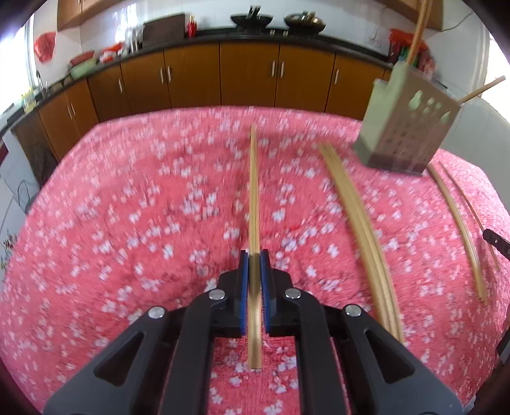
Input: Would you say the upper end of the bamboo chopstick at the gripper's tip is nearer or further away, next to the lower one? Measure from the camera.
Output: Further away.
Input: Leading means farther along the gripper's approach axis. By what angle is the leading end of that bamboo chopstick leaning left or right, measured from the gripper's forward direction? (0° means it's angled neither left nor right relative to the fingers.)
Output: 0°.
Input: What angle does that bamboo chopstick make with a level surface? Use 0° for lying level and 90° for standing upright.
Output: 0°.
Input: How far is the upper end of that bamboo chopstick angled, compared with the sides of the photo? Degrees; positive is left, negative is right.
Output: 0
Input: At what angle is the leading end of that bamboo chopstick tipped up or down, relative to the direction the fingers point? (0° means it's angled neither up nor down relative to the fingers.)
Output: 35° up.
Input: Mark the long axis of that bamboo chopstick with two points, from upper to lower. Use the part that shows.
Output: (253, 124) and (254, 368)
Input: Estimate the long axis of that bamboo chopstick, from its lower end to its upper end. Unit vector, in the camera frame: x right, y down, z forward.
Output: x=-0.01, y=-0.77, z=0.64
